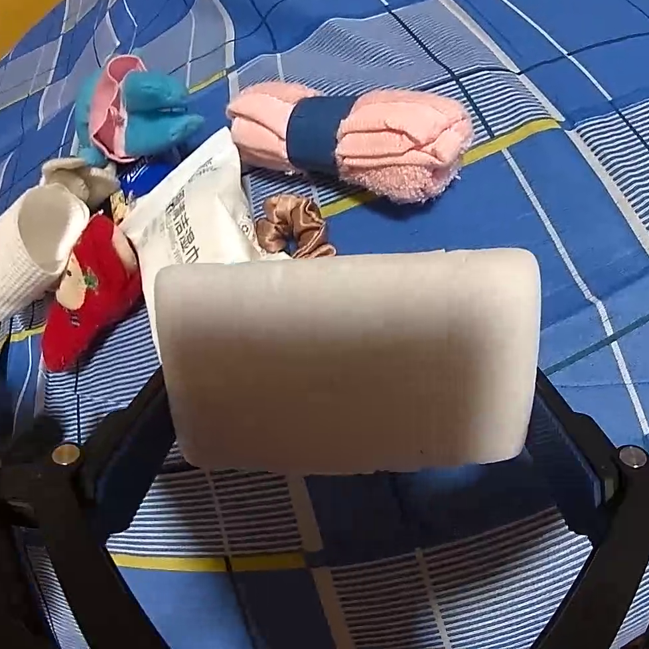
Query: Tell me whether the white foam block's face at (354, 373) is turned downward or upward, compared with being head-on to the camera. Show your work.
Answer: Normal (right, down, forward): [-0.12, 0.23, -0.97]
Result: Down
